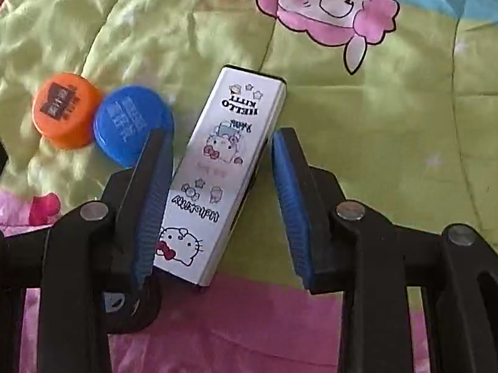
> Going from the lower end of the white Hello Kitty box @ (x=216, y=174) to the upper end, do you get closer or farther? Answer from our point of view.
farther
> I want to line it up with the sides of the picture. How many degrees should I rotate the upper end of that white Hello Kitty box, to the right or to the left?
turn it left by 21°
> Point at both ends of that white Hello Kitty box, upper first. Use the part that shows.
(x=255, y=70) and (x=175, y=276)
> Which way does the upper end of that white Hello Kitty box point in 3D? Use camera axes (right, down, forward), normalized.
x=0.32, y=-0.93, z=0.18
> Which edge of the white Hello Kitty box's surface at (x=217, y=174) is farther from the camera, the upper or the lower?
upper
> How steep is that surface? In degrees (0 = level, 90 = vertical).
1°
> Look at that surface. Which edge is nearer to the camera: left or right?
right
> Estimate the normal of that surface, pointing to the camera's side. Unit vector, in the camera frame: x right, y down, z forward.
x=-0.09, y=-0.22, z=-0.97
